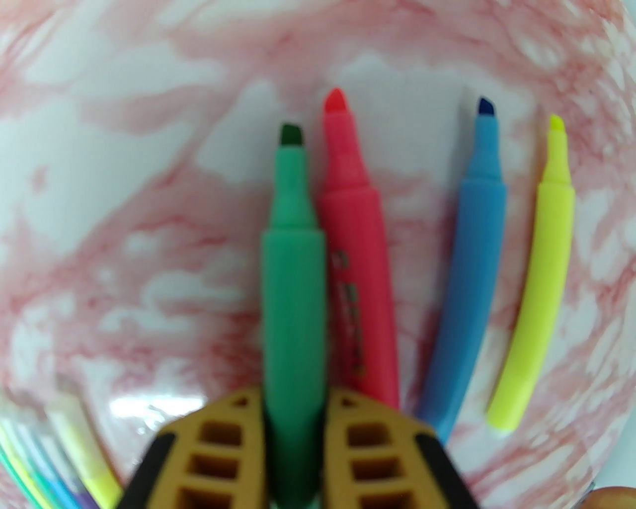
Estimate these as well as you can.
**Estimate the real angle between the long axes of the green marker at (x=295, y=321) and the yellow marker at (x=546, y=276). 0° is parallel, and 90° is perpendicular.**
10 deg

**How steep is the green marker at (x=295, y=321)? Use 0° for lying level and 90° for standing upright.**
9 deg

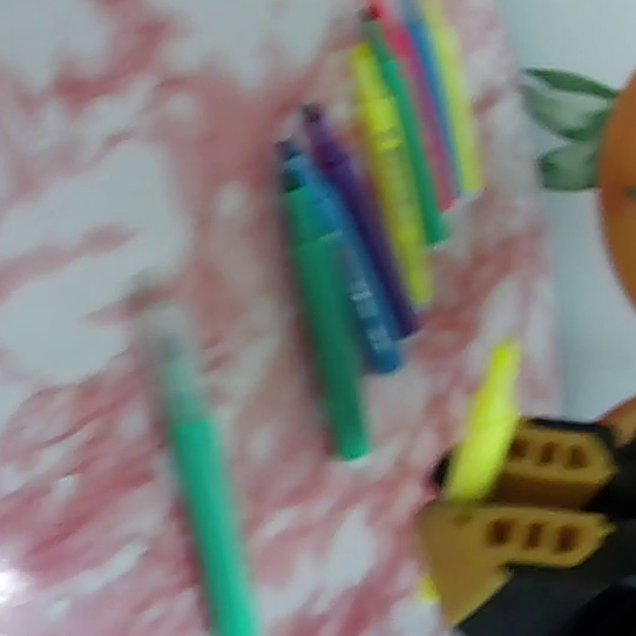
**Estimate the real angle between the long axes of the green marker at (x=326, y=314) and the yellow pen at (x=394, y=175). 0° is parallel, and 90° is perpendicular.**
4 deg

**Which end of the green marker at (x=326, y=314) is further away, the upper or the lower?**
the lower end

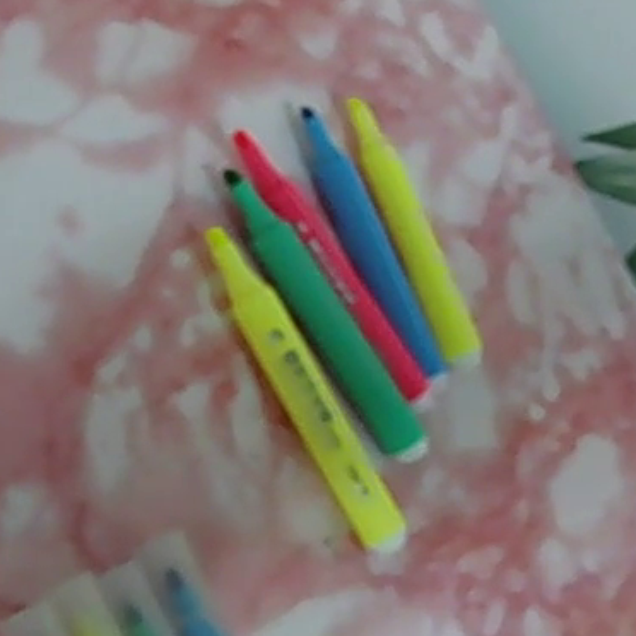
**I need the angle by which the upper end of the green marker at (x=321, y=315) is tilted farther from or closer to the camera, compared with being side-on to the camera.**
closer to the camera by 7 deg

